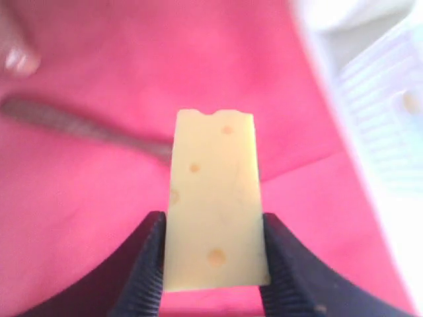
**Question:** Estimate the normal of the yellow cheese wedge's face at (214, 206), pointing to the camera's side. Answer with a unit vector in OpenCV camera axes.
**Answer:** (-0.04, -0.51, -0.86)

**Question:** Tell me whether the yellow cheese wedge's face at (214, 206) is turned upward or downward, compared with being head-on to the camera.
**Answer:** Up

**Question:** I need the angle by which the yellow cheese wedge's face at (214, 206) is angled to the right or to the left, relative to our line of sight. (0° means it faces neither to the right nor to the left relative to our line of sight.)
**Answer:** Left by 2°

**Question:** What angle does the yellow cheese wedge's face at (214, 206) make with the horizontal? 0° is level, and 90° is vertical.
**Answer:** 29°

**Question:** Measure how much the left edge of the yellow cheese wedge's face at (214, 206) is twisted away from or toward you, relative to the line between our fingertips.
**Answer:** Away by 4°

